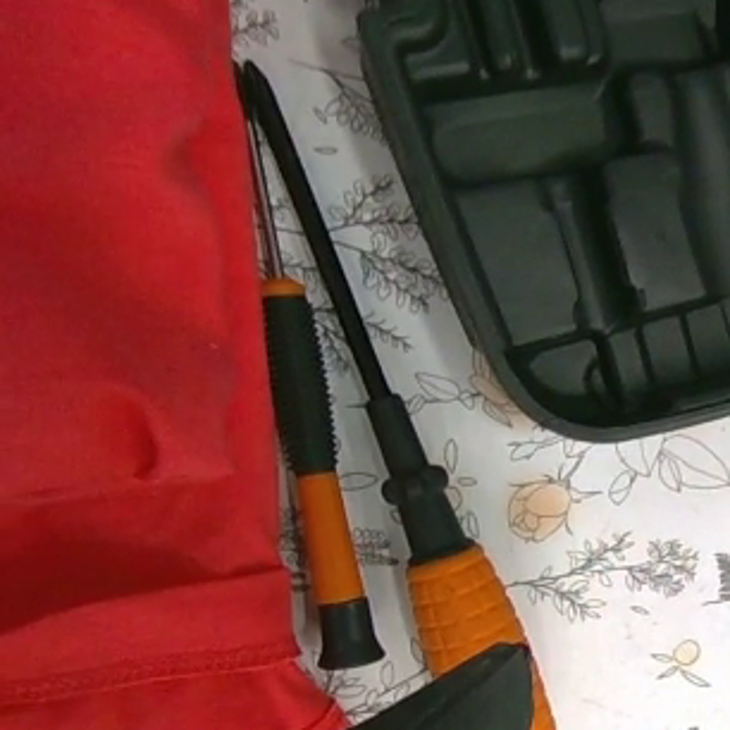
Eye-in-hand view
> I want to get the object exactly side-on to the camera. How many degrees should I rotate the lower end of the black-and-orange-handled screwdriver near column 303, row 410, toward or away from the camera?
Turn it away from the camera by 6°.
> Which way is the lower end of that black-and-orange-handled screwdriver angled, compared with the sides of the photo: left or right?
Right.
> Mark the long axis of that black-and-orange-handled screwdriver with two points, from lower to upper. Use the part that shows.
column 353, row 667 and column 249, row 122
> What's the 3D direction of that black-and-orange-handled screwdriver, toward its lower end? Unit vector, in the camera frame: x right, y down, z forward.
x=0.14, y=0.98, z=-0.13
